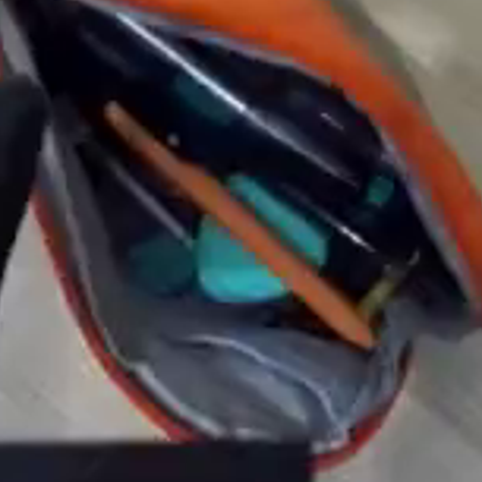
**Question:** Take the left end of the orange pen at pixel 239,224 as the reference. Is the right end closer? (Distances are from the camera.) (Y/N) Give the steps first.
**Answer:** Ends: right 376,343; left 105,108
Axis, left to right (right, down, forward): [0.75, 0.64, 0.19]
Result: N

